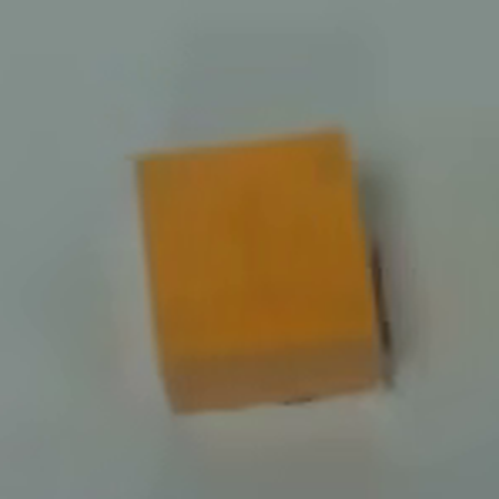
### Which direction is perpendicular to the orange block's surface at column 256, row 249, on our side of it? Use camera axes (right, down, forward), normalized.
[-0.03, -0.34, -0.94]

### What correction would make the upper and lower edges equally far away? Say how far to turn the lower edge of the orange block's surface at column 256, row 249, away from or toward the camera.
turn it 20 degrees away from the camera

